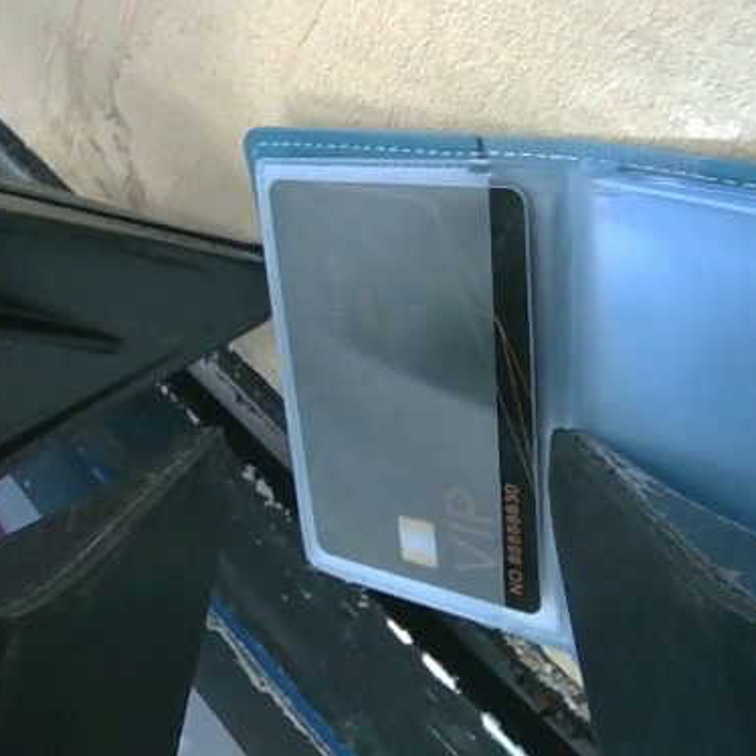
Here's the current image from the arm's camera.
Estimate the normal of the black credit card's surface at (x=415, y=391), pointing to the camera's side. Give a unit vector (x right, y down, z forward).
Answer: (-0.54, 0.39, -0.74)
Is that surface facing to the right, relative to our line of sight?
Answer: nope
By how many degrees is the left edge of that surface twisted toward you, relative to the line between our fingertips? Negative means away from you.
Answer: -32
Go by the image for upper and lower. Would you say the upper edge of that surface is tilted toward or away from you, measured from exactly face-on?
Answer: toward me
